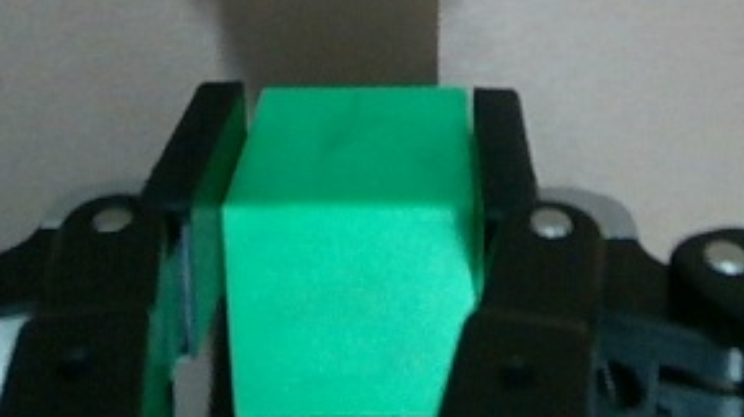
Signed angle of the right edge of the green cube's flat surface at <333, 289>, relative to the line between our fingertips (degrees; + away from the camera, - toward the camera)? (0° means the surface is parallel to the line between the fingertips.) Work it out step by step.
Normal (right, down, forward): x=-0.08, y=0.55, z=-0.83
Line between the fingertips: x=1.00, y=-0.01, z=-0.06
Result: -2
